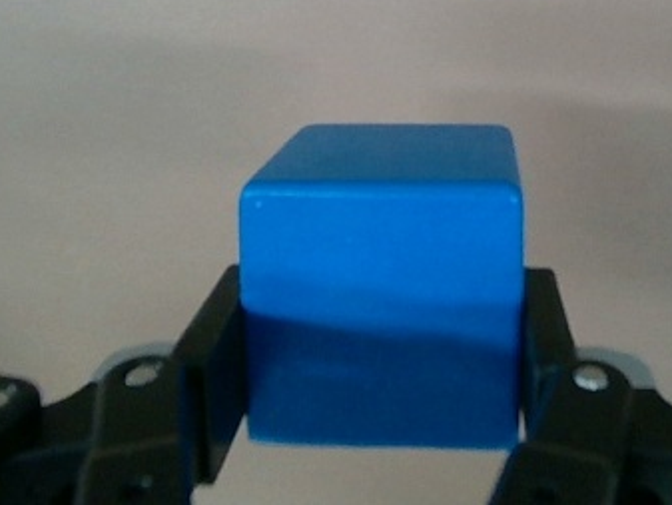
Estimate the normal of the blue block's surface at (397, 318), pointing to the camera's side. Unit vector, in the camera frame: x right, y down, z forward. [-0.18, 0.35, -0.92]
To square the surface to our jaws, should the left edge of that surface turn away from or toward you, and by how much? Turn it toward me by 3°
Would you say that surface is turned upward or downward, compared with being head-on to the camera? Down
